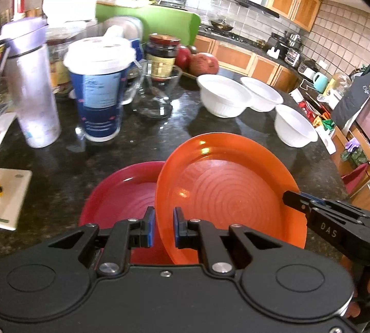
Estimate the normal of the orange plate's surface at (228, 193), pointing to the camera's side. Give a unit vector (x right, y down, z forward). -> x=0.27, y=-0.54, z=-0.80
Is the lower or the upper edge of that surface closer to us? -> Lower.
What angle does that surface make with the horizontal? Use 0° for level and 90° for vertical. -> 6°.
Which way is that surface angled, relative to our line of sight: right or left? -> Right.
